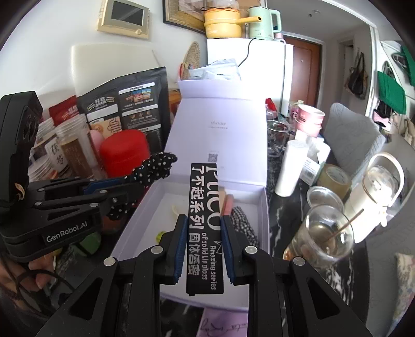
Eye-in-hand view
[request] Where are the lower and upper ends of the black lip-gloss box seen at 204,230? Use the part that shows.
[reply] 204,295 and 203,163
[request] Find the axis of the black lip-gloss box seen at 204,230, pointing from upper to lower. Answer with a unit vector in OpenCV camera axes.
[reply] (0.02, 0.72, -0.69)
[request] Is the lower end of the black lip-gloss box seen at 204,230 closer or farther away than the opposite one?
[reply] closer
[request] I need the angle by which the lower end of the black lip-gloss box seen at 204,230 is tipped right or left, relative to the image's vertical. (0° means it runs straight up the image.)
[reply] 0 deg
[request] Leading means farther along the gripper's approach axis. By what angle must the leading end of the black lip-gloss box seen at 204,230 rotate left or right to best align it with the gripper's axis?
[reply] 0 deg
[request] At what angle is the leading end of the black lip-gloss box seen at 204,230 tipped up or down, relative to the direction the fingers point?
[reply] up by 35 deg
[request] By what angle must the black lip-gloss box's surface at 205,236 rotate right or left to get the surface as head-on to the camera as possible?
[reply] turn it right by 1 deg
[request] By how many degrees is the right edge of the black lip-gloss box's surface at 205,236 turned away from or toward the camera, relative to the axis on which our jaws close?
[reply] toward the camera by 2 deg
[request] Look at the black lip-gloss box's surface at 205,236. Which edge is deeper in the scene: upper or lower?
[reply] the upper edge
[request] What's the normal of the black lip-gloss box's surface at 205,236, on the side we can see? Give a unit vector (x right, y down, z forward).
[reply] (-0.01, -0.68, -0.73)
